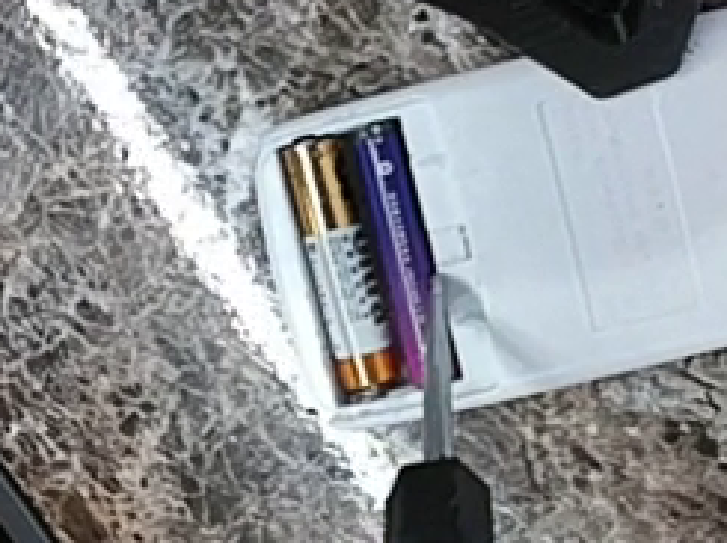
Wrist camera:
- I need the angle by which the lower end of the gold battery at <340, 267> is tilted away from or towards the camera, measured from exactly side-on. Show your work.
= Ends: lower <374, 395>; upper <307, 139>
Axis, upper to lower (right, down, forward): [0.25, 0.97, 0.01]
Result: 0°
